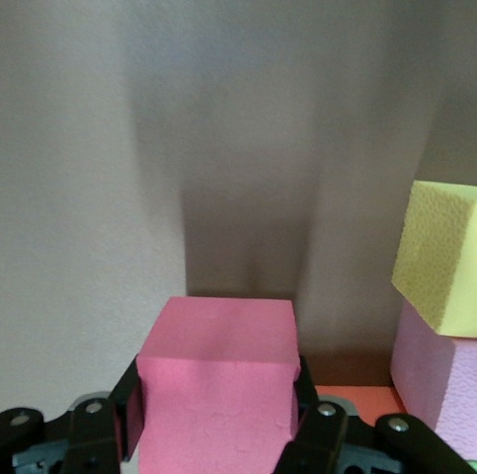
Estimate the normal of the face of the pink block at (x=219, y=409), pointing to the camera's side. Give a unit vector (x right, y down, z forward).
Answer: x=-0.05, y=0.18, z=-0.98
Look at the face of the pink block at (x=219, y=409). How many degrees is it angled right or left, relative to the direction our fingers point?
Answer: 2 degrees left
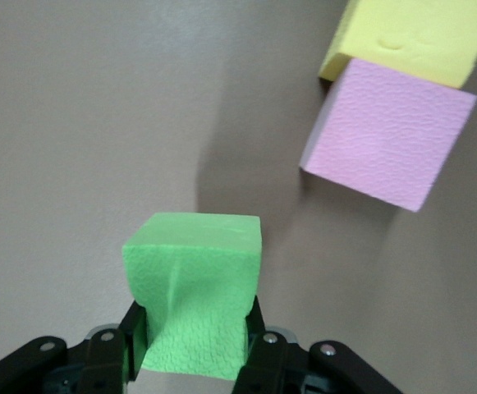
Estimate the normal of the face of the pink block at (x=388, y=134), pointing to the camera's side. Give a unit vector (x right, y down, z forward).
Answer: x=-0.06, y=0.13, z=-0.99
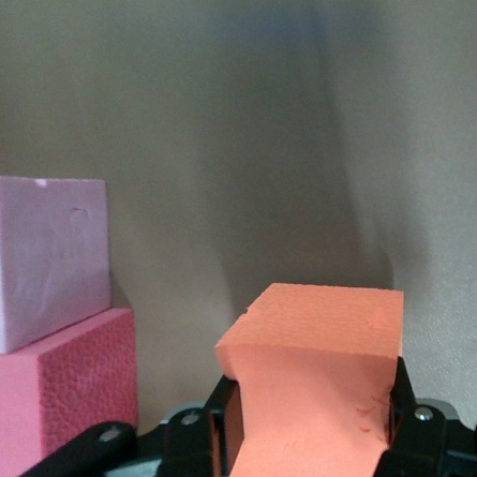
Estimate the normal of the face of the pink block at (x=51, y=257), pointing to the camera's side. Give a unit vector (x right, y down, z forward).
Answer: x=0.95, y=-0.01, z=-0.31
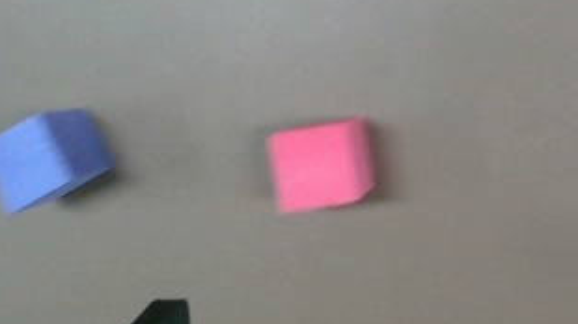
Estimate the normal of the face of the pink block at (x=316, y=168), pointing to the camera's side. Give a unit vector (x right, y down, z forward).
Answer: x=-0.28, y=0.14, z=-0.95
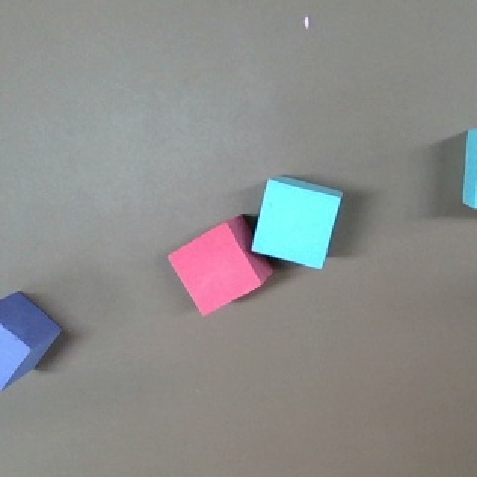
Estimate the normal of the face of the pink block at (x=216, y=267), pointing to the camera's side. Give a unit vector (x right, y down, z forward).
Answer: x=-0.21, y=0.15, z=-0.97
